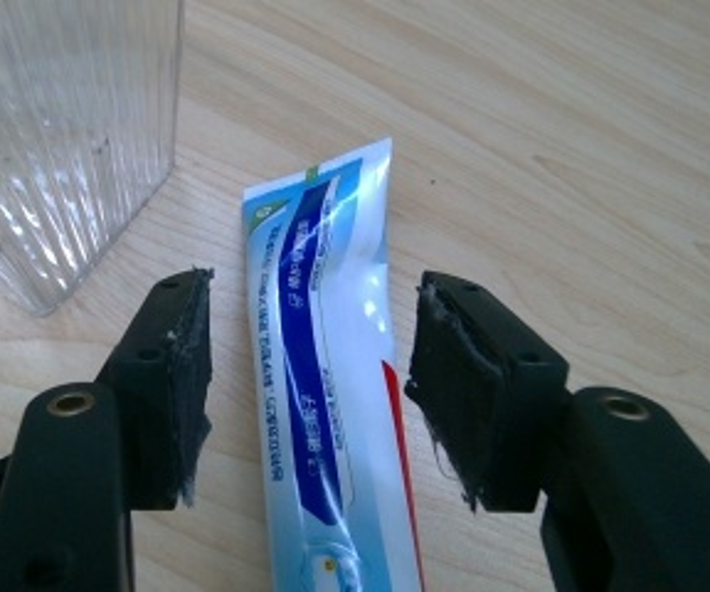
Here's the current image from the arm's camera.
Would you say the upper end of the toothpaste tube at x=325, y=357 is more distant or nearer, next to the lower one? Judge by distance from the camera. More distant
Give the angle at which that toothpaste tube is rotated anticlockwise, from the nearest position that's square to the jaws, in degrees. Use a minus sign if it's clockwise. 1
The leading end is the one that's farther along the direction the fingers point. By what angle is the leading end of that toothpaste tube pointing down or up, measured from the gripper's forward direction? Up by 46°
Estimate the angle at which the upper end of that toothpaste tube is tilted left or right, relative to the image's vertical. Left by 3°
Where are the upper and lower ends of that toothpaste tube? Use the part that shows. x=313, y=145 and x=336, y=590
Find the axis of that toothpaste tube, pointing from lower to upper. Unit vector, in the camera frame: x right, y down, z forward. (-0.07, -0.90, 0.43)
